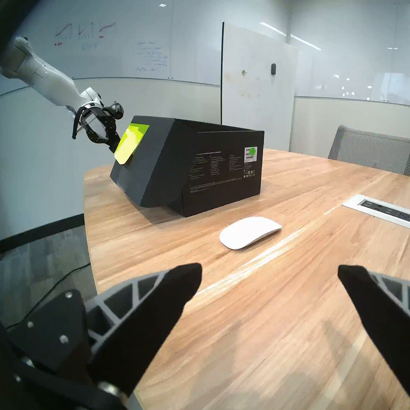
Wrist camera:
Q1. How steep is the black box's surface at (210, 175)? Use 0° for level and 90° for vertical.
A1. 89 degrees.

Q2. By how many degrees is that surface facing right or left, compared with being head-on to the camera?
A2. Right by 34 degrees.

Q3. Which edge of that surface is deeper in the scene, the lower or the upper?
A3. Lower.

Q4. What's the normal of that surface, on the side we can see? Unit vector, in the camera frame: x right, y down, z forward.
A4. (0.54, 0.29, -0.79)

